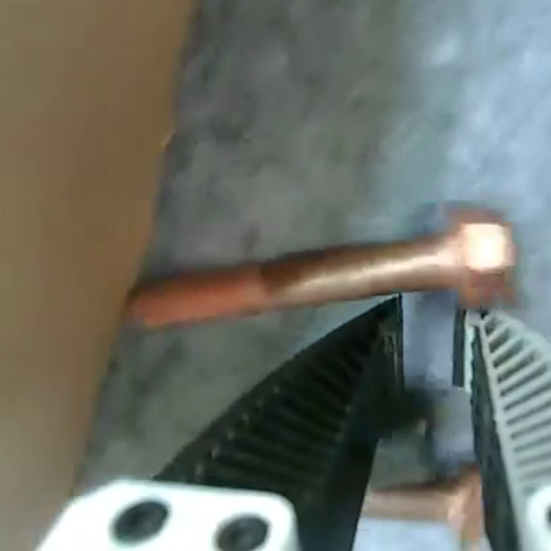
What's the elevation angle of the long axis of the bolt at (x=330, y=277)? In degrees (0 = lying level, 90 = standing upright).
2 degrees

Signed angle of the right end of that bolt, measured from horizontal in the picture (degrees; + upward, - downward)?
8

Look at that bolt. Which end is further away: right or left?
Left

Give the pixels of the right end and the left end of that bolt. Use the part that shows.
(x=515, y=250) and (x=124, y=306)

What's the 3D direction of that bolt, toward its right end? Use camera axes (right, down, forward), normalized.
(0.92, -0.12, -0.37)

